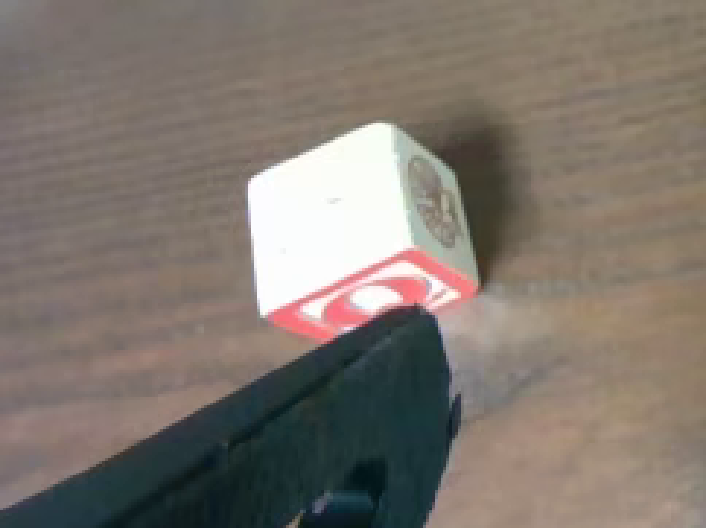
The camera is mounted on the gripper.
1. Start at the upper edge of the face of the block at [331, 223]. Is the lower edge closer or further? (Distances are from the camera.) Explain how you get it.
Normal (right, down, forward): [-0.51, -0.32, -0.80]
Result: closer
